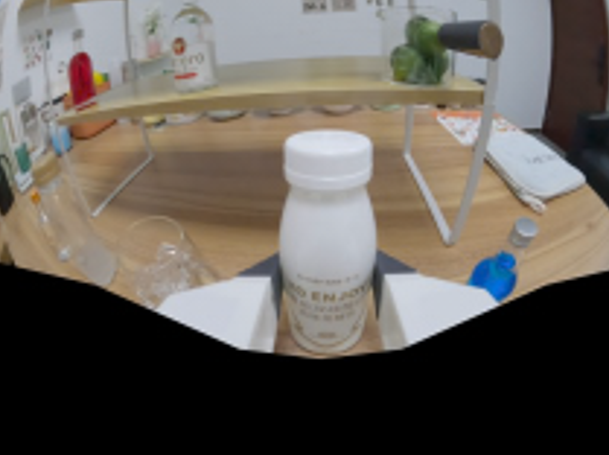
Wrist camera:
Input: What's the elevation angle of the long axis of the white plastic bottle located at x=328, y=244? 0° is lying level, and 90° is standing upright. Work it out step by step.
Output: Ends: upper x=333, y=132; lower x=321, y=351
Axis, lower to upper (right, down, forward): [0.01, -0.87, -0.49]
Up: [-0.08, -0.71, -0.70]
Result: 74°.
